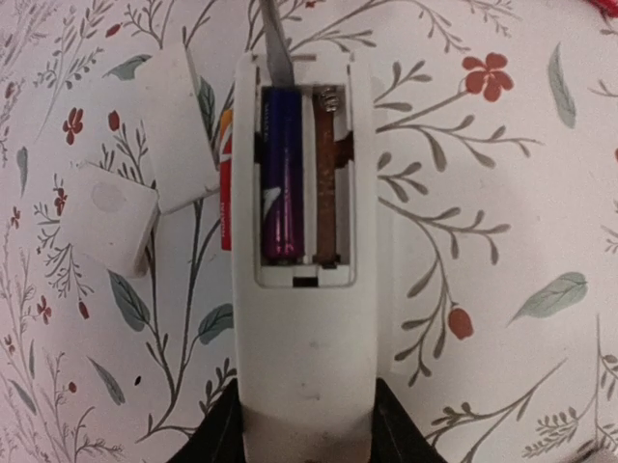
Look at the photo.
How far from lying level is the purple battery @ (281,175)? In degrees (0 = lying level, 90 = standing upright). 2°
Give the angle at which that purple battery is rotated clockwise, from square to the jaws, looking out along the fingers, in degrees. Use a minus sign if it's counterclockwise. -1
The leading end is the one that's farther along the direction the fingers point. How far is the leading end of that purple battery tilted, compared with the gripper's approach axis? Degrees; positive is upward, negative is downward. 63
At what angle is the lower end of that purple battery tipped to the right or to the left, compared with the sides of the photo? 1° right
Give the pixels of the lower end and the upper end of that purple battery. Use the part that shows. (283,262) and (281,88)
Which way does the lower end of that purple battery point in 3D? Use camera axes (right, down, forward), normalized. (0.02, 1.00, -0.01)
